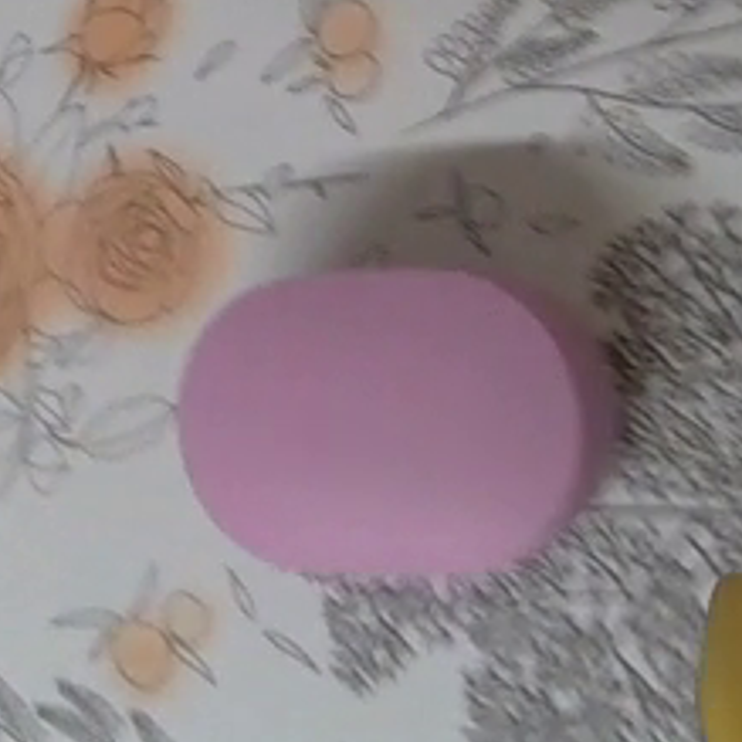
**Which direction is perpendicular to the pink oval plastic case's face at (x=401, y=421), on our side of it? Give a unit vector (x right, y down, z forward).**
x=-0.44, y=0.06, z=-0.90

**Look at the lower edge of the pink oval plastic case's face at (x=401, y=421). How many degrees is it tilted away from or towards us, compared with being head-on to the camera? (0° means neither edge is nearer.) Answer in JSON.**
{"direction": "away", "degrees": 6}

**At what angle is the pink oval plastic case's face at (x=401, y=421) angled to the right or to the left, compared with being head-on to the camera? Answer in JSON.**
{"direction": "left", "degrees": 25}

